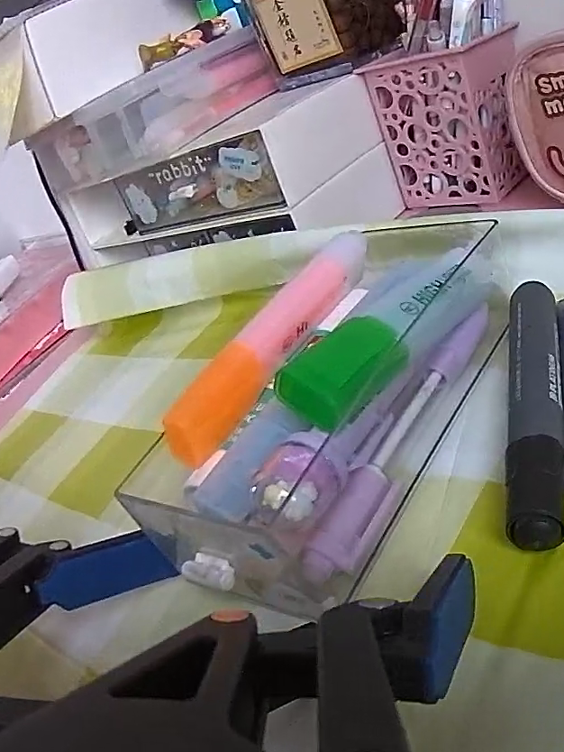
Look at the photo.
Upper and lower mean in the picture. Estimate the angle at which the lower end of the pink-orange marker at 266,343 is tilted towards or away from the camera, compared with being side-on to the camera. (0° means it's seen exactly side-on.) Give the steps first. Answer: Ends: lower 173,454; upper 365,238
Axis, upper to lower (right, down, forward): [-0.54, 0.63, -0.56]
Result: Towards by 37°
